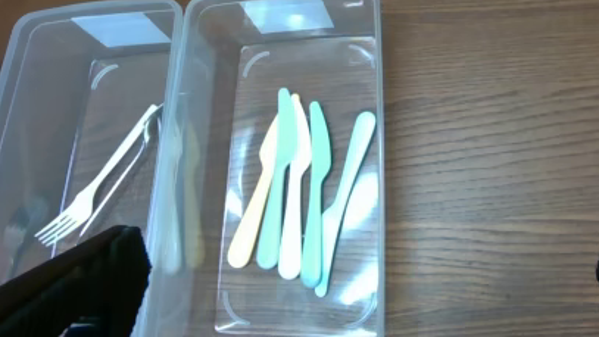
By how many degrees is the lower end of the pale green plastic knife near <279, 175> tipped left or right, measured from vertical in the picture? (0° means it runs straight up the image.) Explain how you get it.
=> Ends: lower <265, 268>; upper <292, 89>
Result: Left by 9°.
